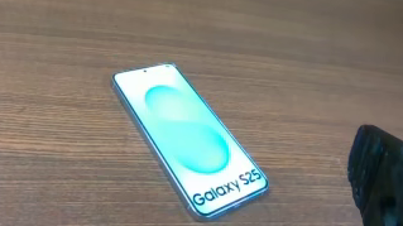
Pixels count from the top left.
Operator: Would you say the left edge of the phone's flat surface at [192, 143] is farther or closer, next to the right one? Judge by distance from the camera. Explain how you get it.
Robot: Normal (right, down, forward): (0.29, -0.68, -0.68)
Result: Closer
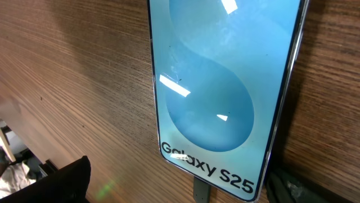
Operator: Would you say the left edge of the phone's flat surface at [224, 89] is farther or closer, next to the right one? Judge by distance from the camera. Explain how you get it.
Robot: Normal (right, down, forward): (-0.53, 0.36, -0.77)
Result: Farther
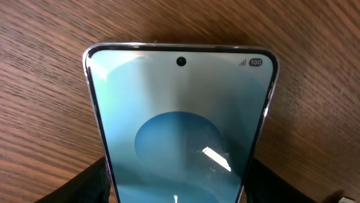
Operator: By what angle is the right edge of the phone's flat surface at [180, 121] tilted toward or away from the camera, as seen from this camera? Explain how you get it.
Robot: Normal (right, down, forward): (0.01, 0.45, -0.89)
Result: 1° away from the camera
